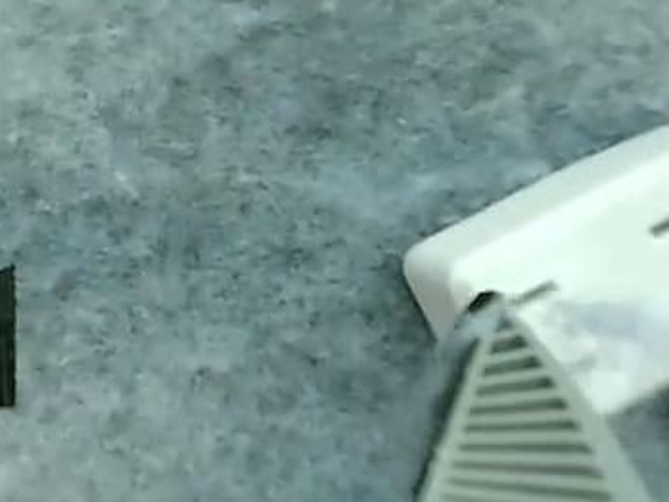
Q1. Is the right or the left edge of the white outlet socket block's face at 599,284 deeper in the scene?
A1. The right edge.

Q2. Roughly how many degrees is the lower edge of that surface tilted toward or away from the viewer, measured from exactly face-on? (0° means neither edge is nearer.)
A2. 10 deg away from the viewer.

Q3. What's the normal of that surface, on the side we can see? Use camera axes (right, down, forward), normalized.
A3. [0.26, 0.12, -0.96]

